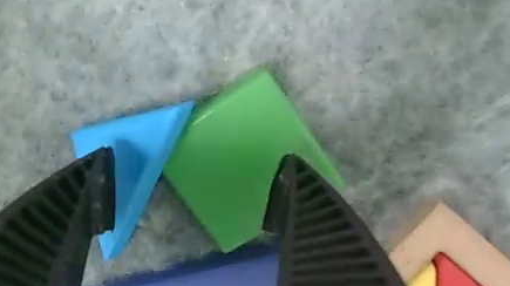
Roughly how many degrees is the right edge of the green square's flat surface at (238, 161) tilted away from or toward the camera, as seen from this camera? Away by 7°.
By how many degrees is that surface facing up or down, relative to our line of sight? Down by 22°.
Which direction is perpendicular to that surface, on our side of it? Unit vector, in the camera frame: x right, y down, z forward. x=0.14, y=0.34, z=-0.93
